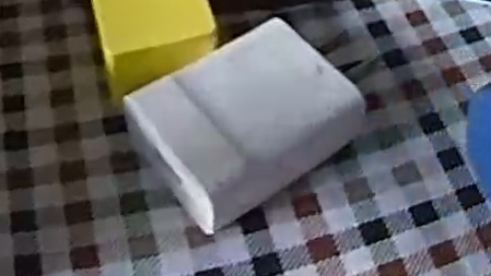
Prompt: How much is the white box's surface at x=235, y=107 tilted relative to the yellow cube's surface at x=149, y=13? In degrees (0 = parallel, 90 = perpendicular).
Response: 3°

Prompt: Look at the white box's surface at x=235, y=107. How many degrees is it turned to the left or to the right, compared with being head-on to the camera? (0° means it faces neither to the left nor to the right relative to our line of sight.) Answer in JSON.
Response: {"direction": "right", "degrees": 3}

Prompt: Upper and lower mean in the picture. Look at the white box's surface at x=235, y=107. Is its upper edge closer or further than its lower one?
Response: further

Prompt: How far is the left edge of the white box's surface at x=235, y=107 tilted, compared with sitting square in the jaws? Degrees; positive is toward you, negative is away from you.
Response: -2

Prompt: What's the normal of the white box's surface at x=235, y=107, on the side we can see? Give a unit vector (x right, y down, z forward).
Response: x=0.05, y=-0.53, z=-0.85

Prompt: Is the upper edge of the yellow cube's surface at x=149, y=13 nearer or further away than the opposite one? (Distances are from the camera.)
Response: further away

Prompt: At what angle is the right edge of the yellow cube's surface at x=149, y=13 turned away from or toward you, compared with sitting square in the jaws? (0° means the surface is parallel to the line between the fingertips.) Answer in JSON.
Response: {"direction": "toward", "degrees": 3}

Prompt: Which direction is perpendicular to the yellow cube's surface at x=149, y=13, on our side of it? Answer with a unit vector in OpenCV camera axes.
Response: x=0.02, y=-0.49, z=-0.87

